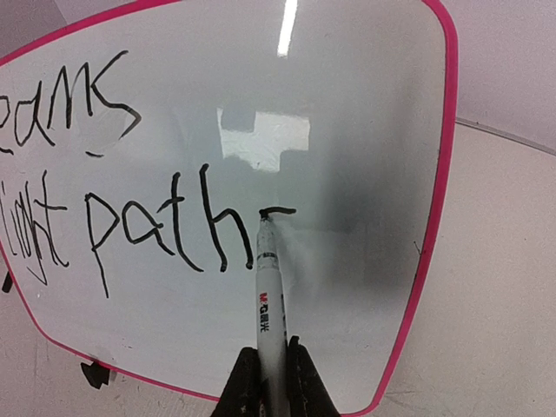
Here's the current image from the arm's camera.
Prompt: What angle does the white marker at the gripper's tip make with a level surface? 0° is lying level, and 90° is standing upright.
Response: 19 degrees

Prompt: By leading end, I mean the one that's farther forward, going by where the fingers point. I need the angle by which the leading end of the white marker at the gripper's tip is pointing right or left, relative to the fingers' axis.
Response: 3 degrees left

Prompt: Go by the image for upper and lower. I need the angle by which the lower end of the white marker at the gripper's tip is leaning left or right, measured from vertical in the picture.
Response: 3 degrees right

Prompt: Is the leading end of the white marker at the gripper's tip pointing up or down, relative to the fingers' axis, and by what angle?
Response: 12 degrees up

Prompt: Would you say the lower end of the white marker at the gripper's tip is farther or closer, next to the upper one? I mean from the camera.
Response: closer

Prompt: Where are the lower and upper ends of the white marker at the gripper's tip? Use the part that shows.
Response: (276, 416) and (265, 210)

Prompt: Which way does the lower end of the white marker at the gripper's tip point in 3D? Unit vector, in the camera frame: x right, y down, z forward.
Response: (0.06, 0.62, -0.78)

